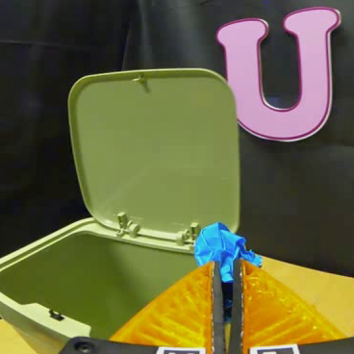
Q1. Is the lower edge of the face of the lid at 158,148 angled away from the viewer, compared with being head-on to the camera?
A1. yep

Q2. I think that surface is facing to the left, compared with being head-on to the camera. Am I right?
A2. yep

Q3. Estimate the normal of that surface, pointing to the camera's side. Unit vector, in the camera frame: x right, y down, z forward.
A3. x=-0.35, y=0.34, z=-0.87

